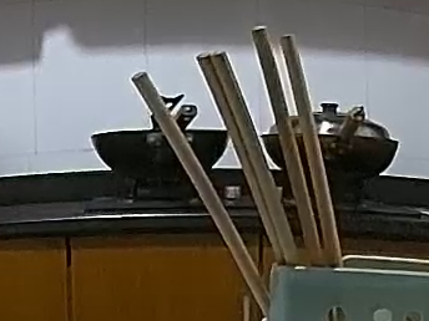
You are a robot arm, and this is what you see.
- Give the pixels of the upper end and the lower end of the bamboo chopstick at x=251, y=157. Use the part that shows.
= x=210, y=52 and x=289, y=265
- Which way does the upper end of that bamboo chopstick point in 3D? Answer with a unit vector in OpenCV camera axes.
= x=-0.34, y=-0.91, z=-0.25
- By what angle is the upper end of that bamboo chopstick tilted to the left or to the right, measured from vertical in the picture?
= To the left by 21°.
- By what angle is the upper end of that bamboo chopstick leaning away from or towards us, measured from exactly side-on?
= Towards us by 16°.
